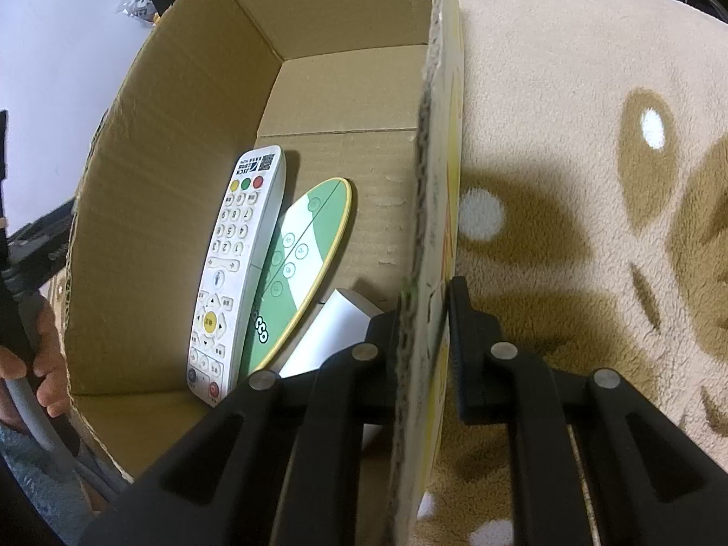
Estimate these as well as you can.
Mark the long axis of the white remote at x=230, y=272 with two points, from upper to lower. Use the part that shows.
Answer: x=271, y=143 and x=210, y=404
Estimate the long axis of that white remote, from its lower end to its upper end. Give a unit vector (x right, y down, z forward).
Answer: (0.18, -0.97, 0.18)
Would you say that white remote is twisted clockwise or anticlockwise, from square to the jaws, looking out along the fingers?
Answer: Clockwise.
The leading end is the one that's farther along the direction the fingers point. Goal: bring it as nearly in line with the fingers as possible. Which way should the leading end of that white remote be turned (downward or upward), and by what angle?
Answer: Turn it 51° downward.
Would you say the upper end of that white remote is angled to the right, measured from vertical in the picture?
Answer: Yes.
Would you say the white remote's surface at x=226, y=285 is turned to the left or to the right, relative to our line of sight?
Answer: To the left.
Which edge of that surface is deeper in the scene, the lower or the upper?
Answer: The upper edge.
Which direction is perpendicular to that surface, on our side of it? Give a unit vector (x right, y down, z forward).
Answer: (-0.39, -0.22, -0.89)
